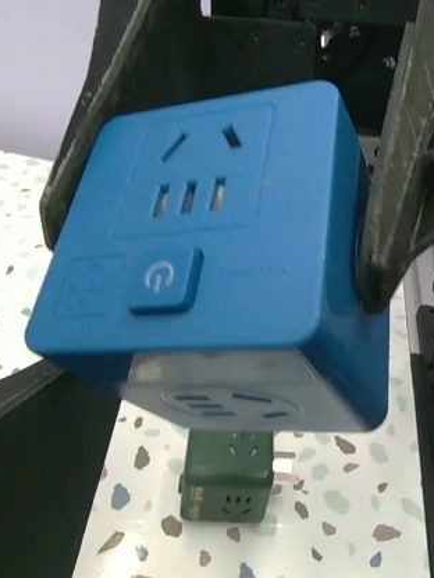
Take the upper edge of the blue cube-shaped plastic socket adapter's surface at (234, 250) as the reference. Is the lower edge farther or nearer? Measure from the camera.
Nearer
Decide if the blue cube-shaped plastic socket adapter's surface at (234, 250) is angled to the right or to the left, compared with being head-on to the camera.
To the left
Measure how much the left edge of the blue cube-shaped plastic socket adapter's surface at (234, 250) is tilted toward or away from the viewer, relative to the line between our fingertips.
Away from the viewer by 18°
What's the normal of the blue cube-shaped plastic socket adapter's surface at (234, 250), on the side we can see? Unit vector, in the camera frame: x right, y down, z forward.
[-0.43, -0.45, -0.79]
